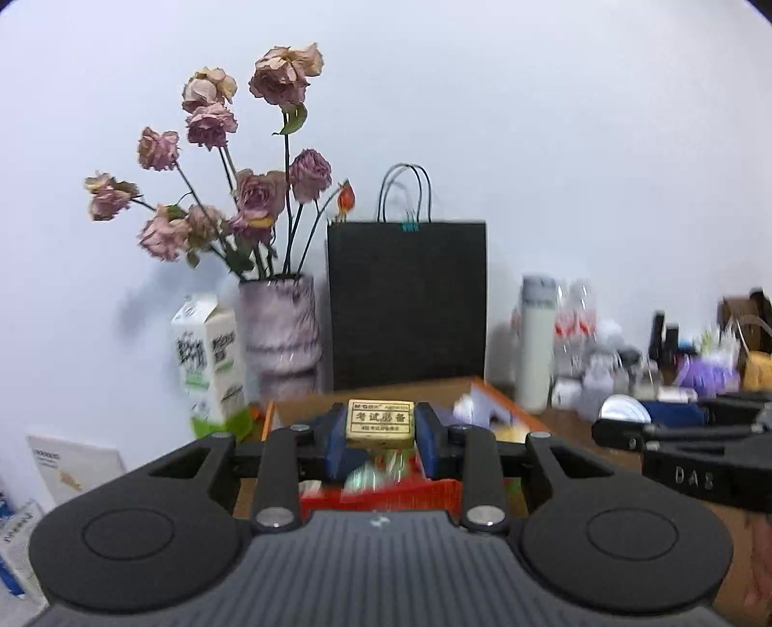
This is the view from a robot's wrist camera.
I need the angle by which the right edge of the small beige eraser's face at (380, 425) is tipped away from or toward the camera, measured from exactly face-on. Toward the camera by 2°.
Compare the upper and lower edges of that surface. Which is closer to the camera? The lower edge.
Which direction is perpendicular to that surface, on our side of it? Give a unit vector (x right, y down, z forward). (-0.02, -0.64, -0.76)
